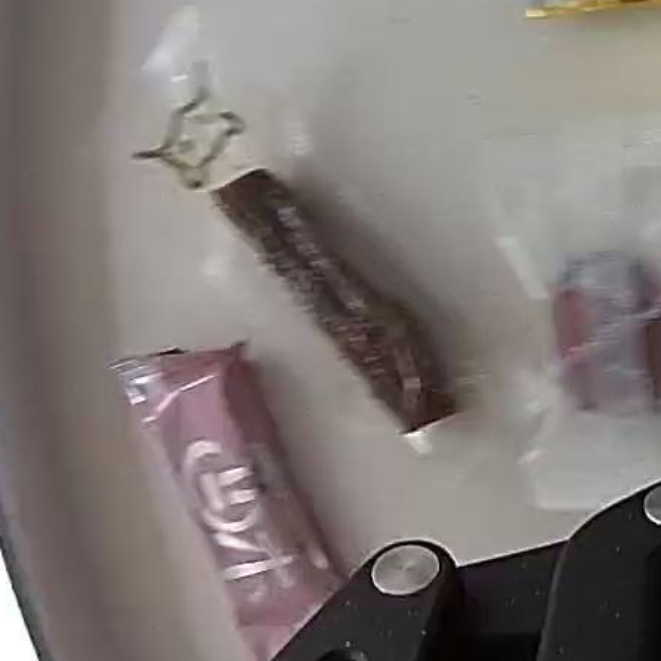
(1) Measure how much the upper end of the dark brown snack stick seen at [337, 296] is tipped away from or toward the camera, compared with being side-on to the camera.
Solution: 16 degrees away.
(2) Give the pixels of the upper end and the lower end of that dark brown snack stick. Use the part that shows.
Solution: [234, 169] and [449, 415]
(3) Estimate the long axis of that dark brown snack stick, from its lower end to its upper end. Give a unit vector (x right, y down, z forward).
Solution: [-0.67, -0.70, 0.24]
